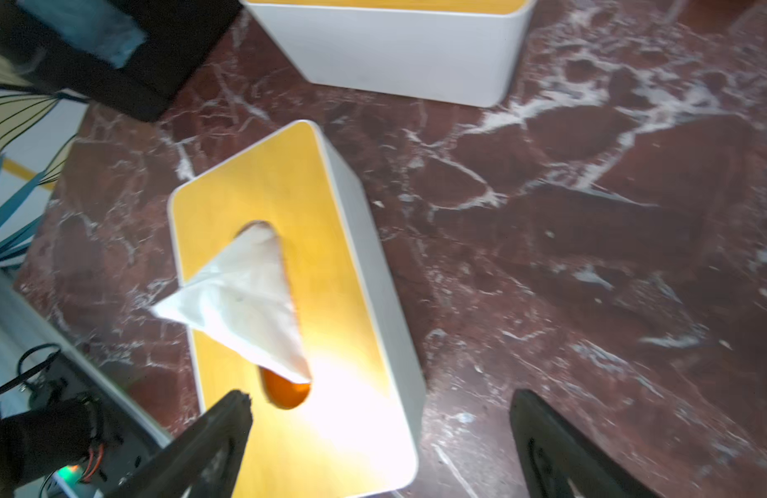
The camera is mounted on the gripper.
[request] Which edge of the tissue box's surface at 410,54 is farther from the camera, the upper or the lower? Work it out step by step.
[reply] Normal (right, down, forward): x=-0.29, y=0.96, z=-0.01
Result: Lower.
